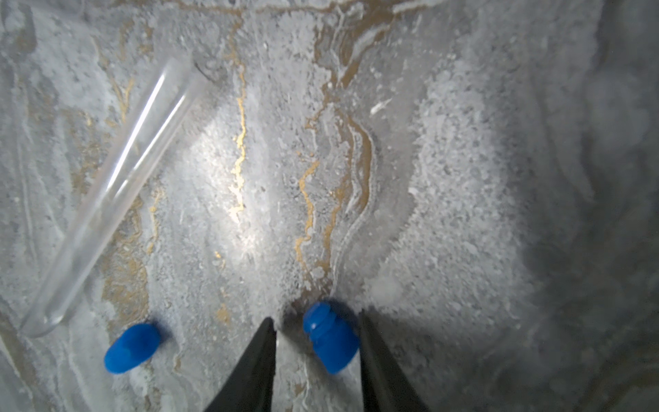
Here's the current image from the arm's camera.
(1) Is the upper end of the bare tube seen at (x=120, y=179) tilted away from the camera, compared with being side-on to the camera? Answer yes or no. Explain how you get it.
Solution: Ends: upper (x=187, y=58); lower (x=31, y=336)
Axis, lower to upper (right, down, forward): x=0.65, y=-0.73, z=-0.21
Result: no
